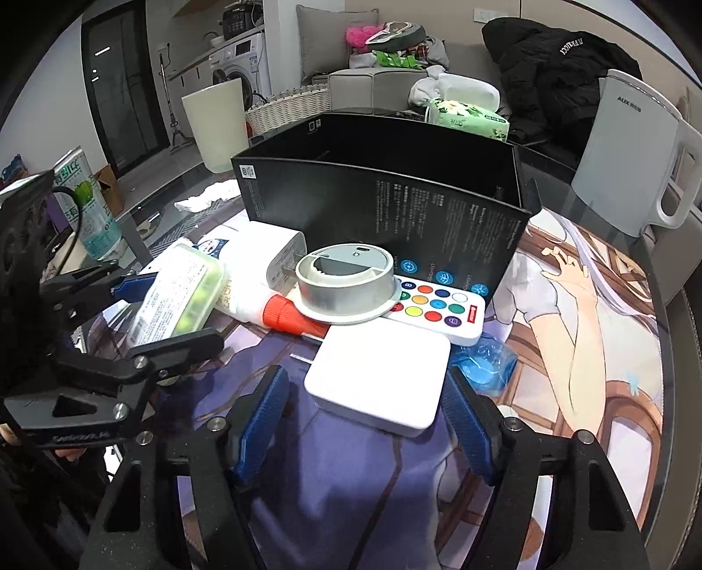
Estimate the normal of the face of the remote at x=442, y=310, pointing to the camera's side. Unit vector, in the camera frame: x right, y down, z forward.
[-0.03, -0.83, -0.56]
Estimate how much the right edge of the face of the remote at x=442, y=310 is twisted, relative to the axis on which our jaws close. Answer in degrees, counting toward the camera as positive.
1
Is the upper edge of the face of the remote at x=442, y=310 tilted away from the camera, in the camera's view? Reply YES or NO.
YES
